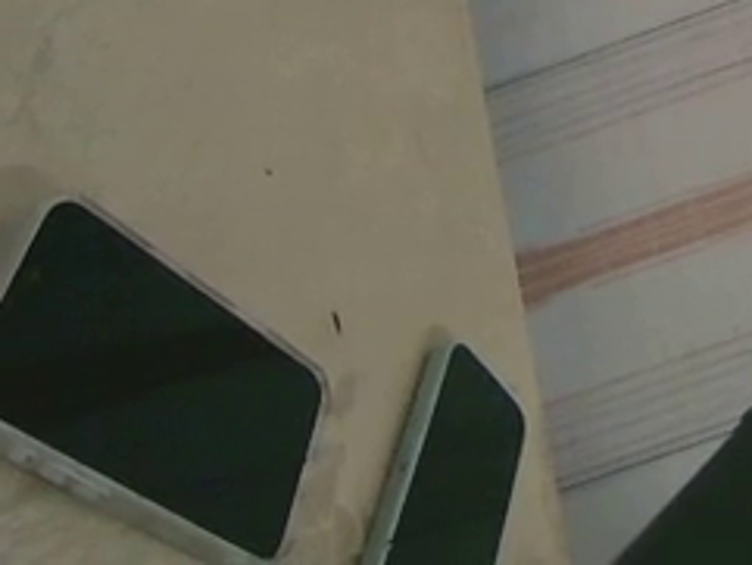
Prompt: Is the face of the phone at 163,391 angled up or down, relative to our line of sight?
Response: up

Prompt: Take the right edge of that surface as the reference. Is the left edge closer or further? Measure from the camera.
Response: closer

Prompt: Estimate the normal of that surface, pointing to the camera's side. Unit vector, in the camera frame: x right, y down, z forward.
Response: (0.81, -0.18, -0.55)

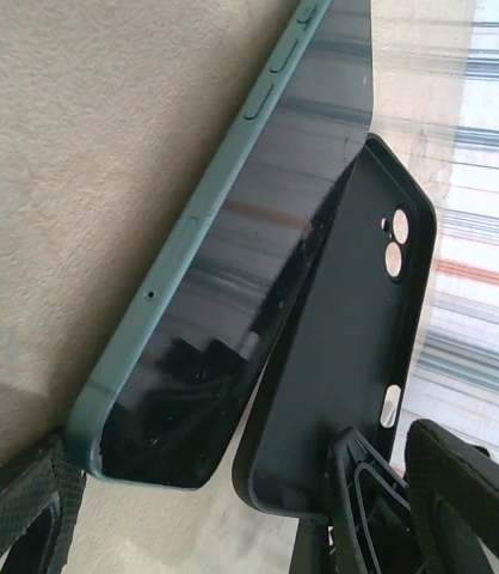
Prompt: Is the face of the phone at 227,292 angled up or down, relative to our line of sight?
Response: down

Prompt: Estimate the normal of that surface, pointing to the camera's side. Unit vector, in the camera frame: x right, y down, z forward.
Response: (0.86, 0.24, -0.45)

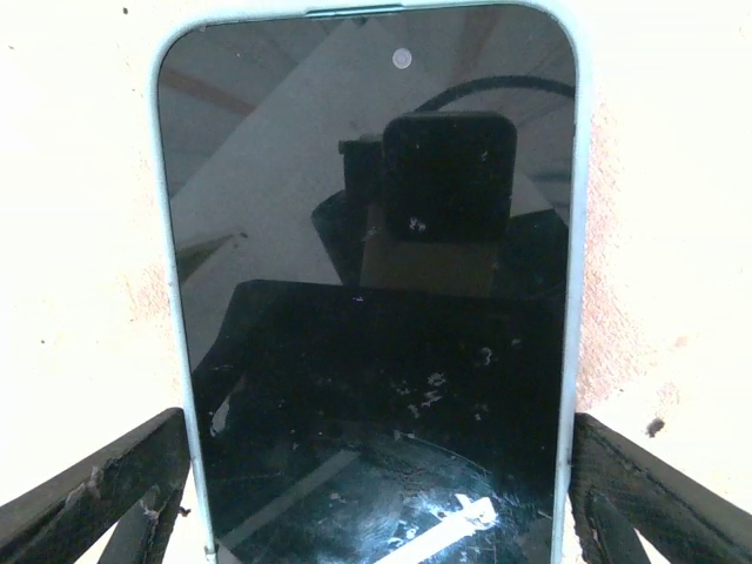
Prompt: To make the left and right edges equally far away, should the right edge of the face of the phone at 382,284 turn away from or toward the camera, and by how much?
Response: turn it away from the camera by 5°

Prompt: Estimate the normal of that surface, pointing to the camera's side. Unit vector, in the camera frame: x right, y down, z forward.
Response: (-0.09, 0.23, -0.97)

